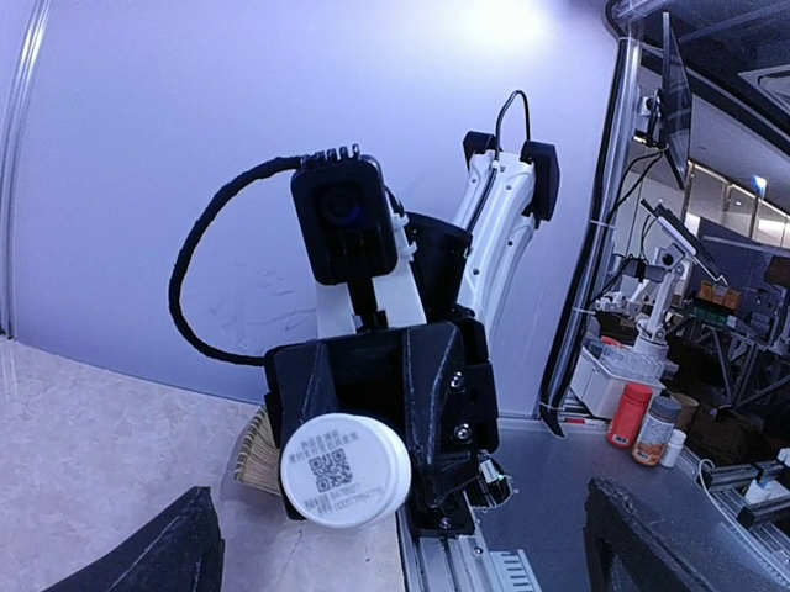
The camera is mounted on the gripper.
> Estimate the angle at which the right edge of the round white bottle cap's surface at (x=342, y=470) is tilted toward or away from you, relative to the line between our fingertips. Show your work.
Normal (right, down, forward): [-0.04, -0.35, -0.94]
Line between the fingertips: [1.00, -0.02, -0.01]
Result: 1 degree toward
